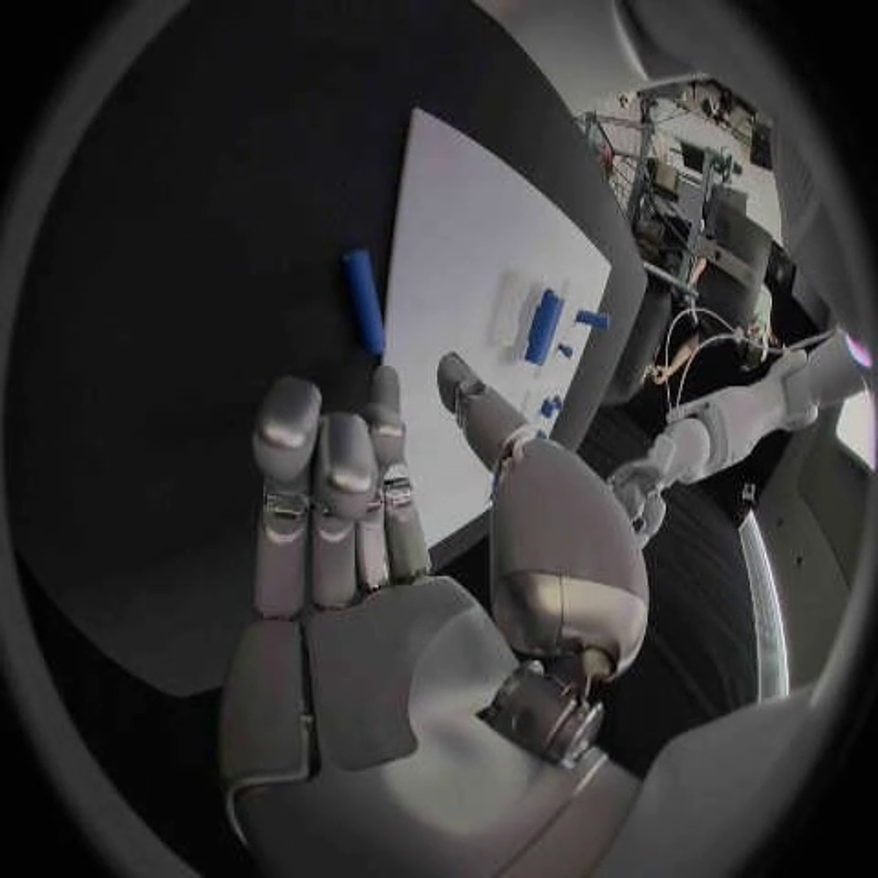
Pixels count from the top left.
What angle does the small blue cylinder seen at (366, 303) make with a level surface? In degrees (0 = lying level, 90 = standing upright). 1°.
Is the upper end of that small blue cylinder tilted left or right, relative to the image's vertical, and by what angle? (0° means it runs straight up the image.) Left by 12°.
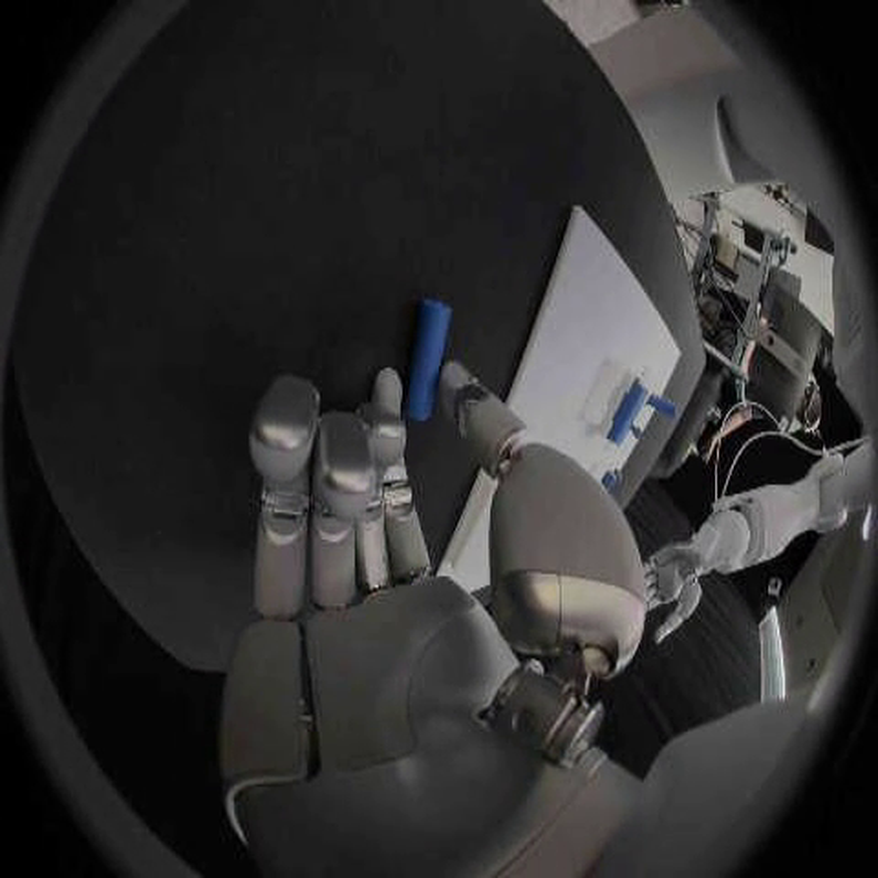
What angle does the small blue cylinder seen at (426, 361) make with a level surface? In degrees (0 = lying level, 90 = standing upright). 1°.
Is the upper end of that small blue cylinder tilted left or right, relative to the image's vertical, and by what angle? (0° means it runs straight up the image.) Right by 9°.
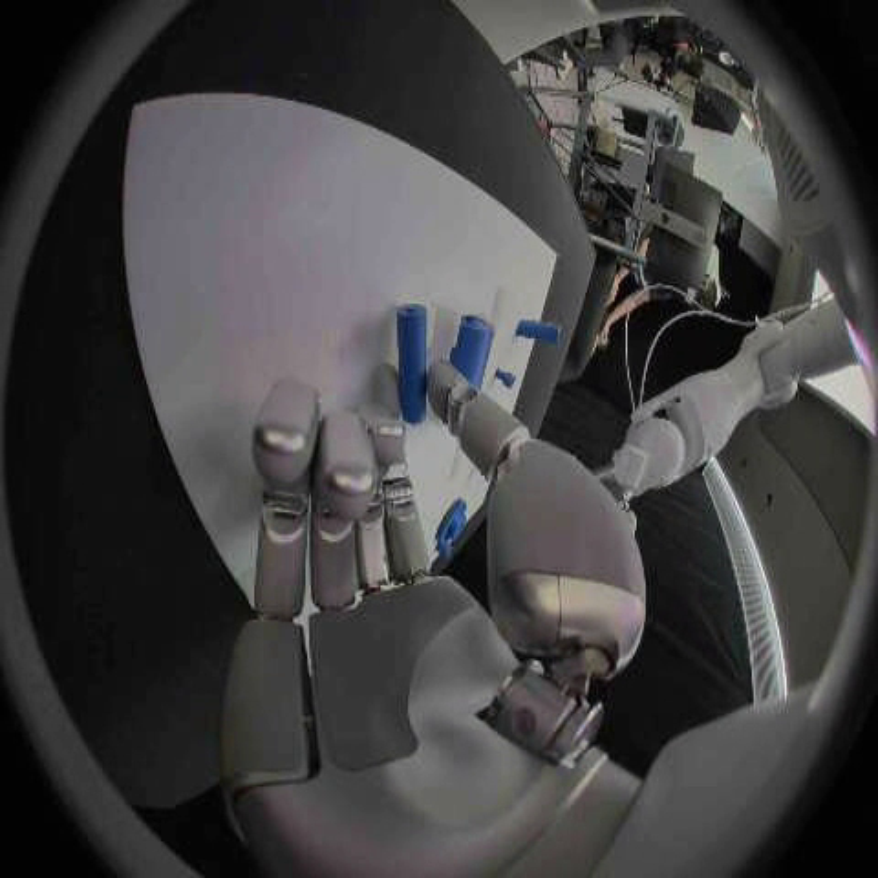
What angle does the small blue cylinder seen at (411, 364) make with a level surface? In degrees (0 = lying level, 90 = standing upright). 1°.
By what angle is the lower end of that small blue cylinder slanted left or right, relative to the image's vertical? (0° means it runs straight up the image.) Right by 1°.
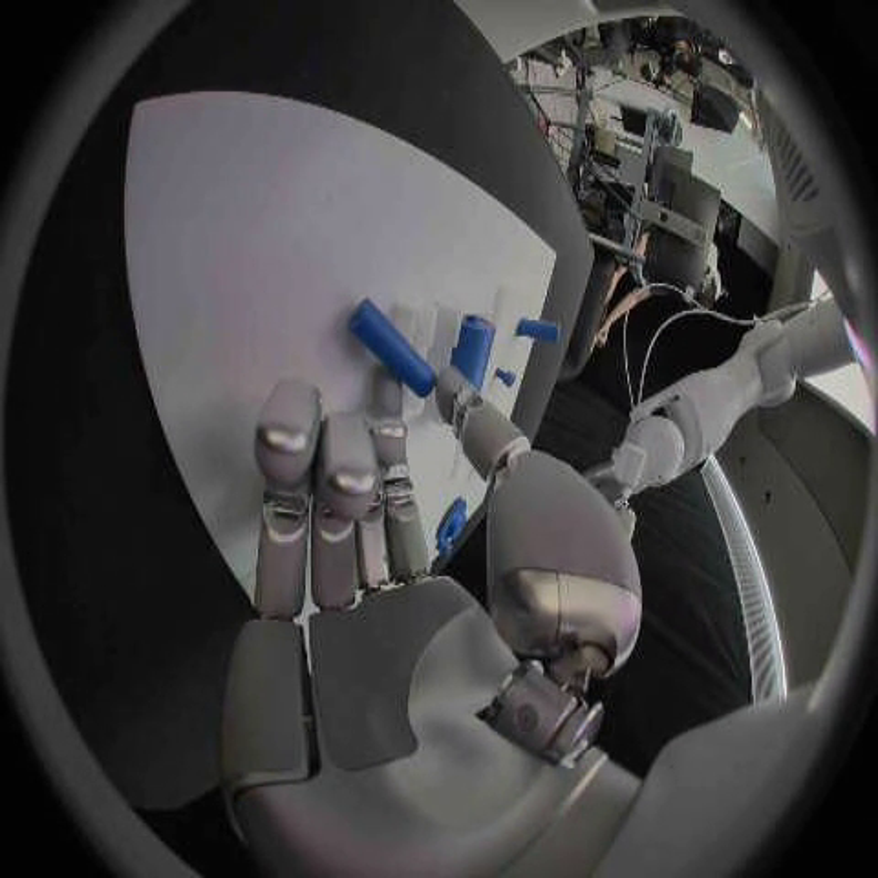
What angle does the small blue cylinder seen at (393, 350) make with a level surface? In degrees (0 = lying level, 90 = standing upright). 21°.
